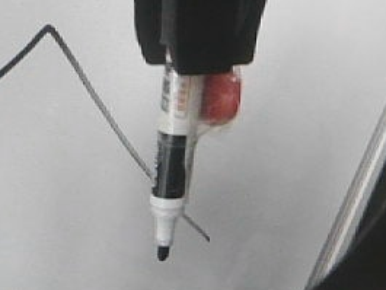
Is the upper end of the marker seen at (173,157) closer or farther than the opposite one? closer
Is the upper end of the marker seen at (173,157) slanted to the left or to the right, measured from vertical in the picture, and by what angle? to the right by 7 degrees
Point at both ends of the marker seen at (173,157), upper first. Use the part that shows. (185,60) and (161,260)
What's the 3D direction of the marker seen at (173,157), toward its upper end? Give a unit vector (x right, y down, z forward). (0.09, -0.93, -0.35)
